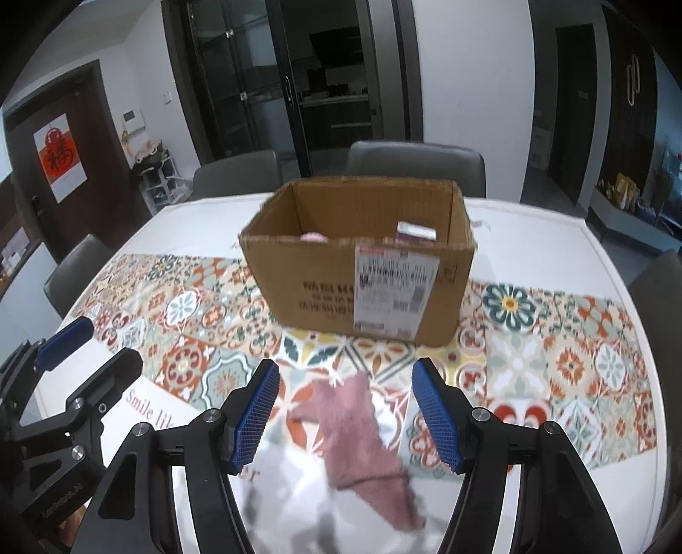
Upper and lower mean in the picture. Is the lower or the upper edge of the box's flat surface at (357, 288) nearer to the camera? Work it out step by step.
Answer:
Normal (right, down, forward): (-0.25, 0.69, -0.68)
Result: The upper edge
